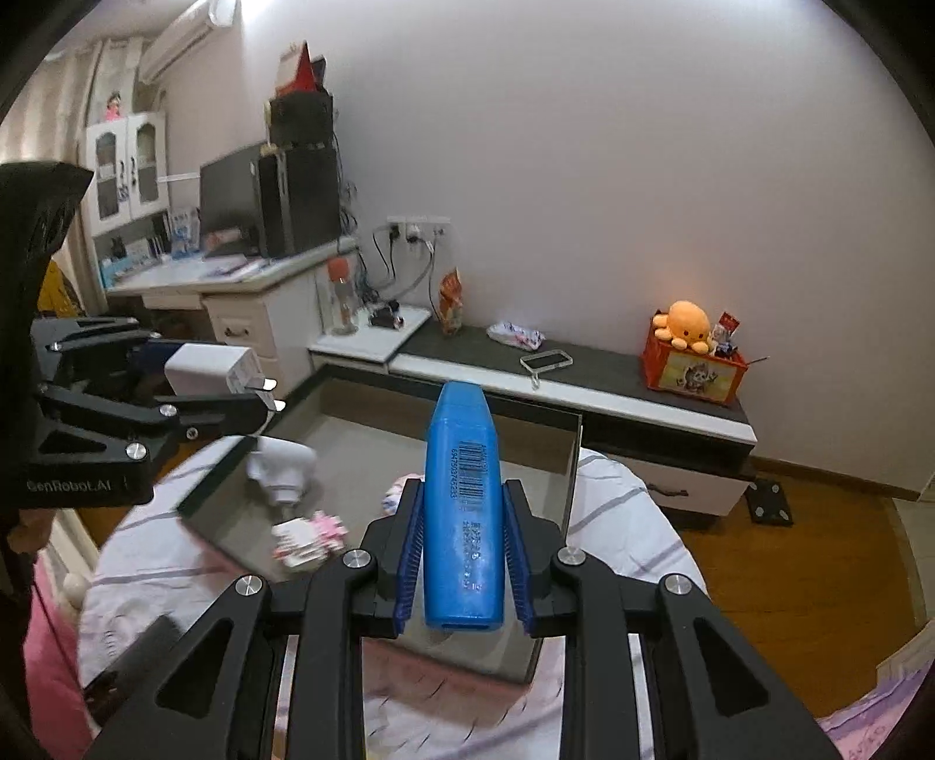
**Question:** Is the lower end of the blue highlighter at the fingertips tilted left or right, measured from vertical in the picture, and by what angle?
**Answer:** 0°

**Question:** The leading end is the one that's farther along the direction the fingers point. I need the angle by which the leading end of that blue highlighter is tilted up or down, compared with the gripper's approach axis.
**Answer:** up by 32°

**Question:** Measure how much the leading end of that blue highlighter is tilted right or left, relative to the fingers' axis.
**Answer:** right by 1°

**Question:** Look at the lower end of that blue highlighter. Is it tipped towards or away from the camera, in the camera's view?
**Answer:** towards

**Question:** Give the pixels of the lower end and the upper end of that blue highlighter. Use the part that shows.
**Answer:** (x=462, y=631) and (x=463, y=381)

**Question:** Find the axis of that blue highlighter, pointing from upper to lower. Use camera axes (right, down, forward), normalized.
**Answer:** x=0.01, y=0.69, z=-0.73

